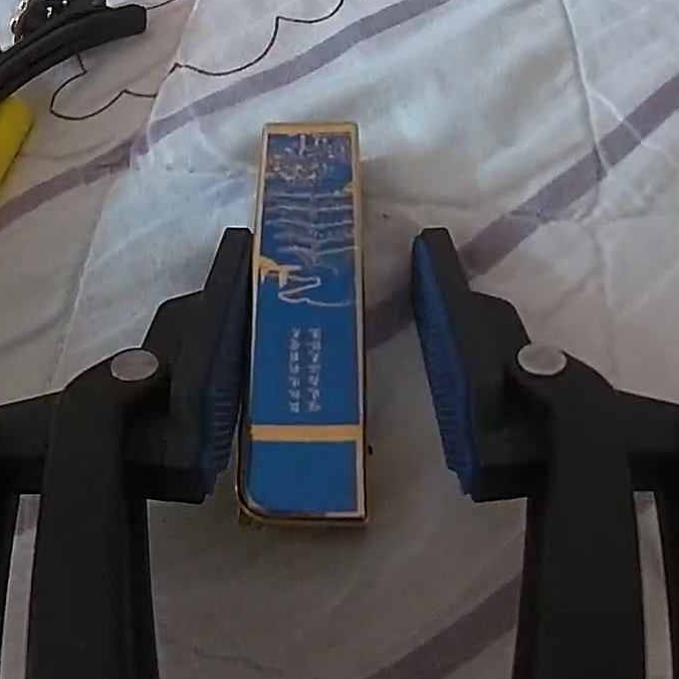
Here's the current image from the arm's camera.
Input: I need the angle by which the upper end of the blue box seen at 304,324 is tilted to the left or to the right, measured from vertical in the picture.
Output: To the right by 1 degree
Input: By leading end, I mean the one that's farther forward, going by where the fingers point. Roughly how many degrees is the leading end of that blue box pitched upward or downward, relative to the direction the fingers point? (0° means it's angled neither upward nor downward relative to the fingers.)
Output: Upward by 28 degrees
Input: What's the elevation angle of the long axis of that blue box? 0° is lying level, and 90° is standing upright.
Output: 3 degrees
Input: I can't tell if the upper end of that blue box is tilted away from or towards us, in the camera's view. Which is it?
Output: Away from us
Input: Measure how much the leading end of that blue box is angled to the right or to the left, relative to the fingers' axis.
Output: To the left by 1 degree
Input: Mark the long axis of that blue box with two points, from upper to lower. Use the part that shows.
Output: 308,122 and 303,523
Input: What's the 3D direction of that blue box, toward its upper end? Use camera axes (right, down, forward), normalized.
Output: x=-0.02, y=-0.91, z=0.41
